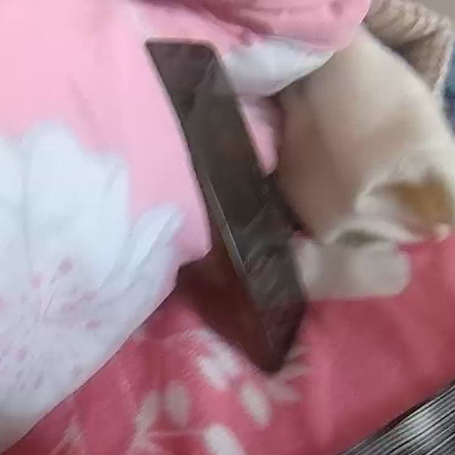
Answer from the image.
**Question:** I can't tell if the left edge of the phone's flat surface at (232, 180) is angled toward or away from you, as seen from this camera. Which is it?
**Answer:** toward me

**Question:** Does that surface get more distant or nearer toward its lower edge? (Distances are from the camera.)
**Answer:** nearer

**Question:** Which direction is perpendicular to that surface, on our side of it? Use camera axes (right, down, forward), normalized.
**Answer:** x=0.88, y=-0.22, z=-0.43

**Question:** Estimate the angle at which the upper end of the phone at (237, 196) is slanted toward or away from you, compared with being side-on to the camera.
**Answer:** toward me by 6 degrees

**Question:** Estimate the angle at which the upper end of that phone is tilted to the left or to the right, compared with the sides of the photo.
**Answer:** to the left by 18 degrees

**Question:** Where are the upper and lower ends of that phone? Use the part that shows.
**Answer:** (177, 32) and (288, 367)

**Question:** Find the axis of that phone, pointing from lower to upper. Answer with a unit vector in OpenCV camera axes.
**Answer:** x=-0.30, y=-0.94, z=-0.15

